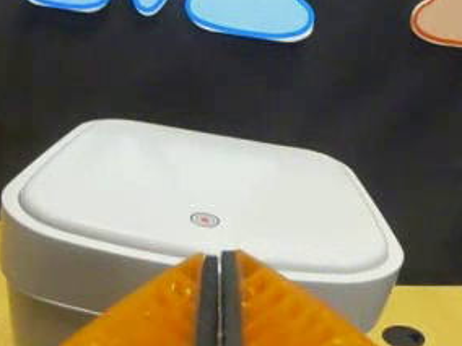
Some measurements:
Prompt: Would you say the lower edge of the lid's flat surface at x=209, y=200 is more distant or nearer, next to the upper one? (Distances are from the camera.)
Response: nearer

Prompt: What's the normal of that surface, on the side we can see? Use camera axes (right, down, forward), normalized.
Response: [0.19, -0.91, -0.37]

